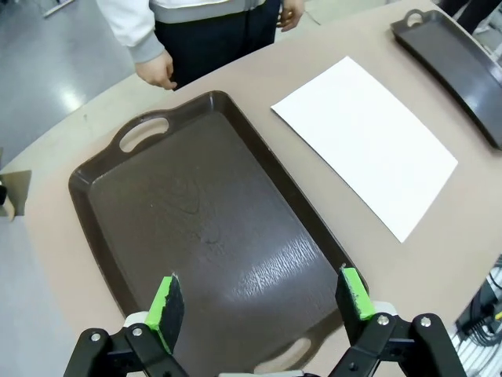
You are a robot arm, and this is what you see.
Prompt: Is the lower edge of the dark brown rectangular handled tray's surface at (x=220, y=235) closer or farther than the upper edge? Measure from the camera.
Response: Closer

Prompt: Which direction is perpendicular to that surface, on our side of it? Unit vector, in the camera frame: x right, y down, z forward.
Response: [0.03, -0.33, -0.94]

